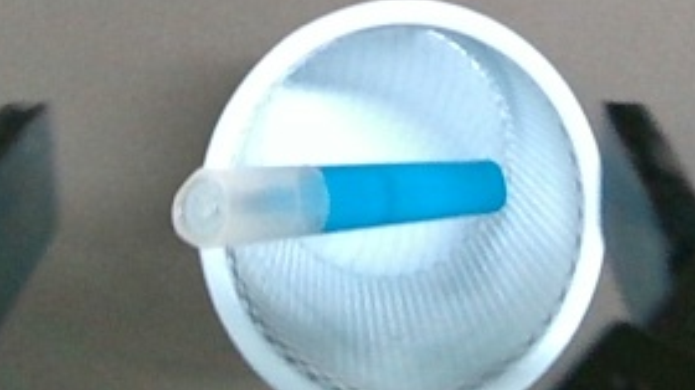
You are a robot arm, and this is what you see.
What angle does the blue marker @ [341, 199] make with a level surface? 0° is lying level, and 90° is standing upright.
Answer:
52 deg
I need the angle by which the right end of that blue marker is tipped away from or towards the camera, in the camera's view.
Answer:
57 deg away
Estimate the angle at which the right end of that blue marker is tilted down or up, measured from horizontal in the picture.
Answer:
5 deg up
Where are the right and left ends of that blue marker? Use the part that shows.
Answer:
[505, 185] and [174, 212]
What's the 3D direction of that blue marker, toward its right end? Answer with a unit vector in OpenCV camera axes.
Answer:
[0.58, -0.04, 0.82]
